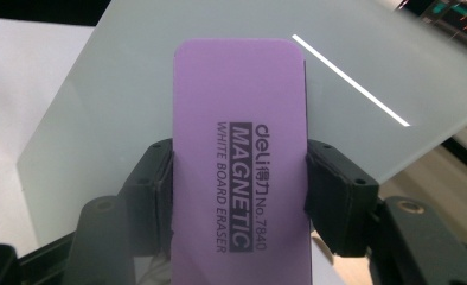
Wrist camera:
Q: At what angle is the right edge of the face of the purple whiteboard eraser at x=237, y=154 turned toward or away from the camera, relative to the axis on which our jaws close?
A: toward by 1°
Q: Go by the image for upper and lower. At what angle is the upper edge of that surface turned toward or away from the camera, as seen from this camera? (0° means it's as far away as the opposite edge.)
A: away by 2°
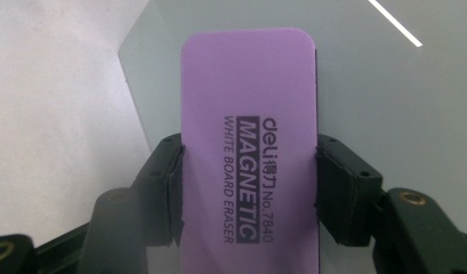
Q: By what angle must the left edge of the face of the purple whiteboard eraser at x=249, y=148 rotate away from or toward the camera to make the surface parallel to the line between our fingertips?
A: turn it toward the camera by 7°
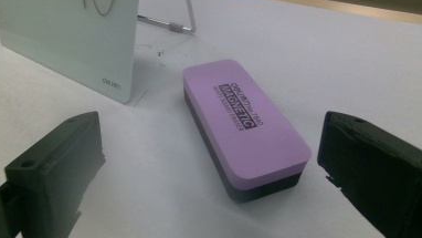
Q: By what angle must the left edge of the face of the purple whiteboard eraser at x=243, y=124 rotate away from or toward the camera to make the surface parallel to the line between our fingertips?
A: turn it toward the camera by 4°
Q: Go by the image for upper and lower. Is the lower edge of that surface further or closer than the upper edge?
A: closer
